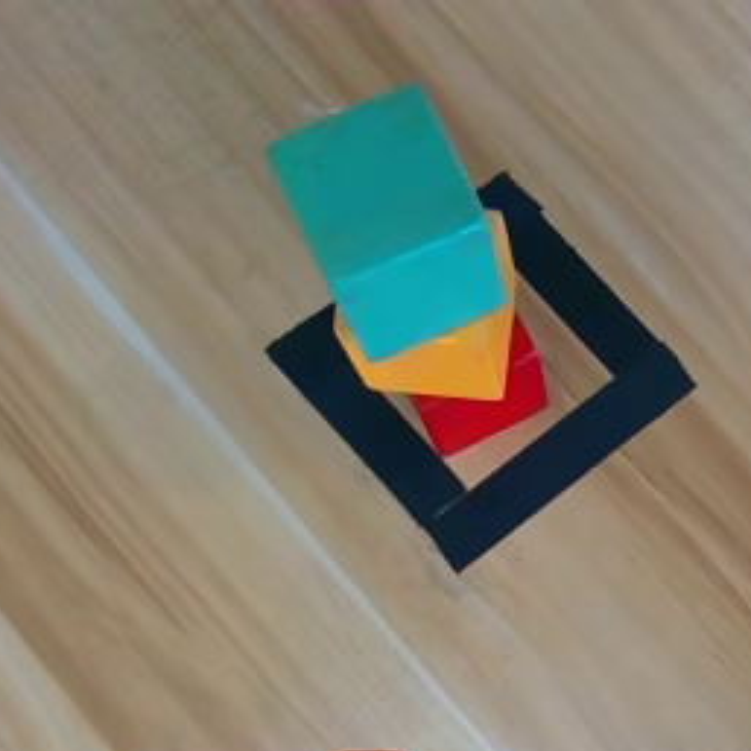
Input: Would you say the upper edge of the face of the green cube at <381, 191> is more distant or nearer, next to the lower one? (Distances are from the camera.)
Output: more distant
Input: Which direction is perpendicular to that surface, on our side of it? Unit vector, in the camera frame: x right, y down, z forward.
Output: [-0.22, -0.38, -0.90]
